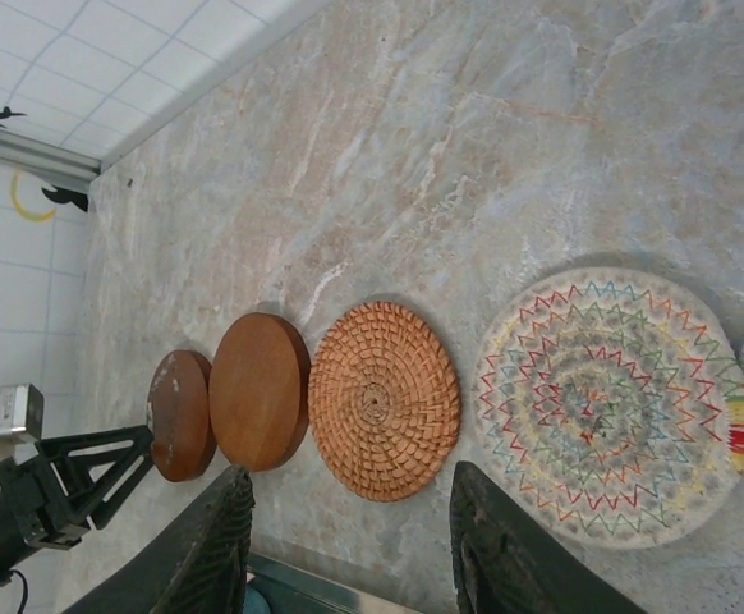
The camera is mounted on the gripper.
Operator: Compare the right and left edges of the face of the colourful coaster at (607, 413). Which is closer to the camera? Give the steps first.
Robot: Normal (right, down, forward): x=-0.66, y=-0.13, z=-0.74
Result: The right edge
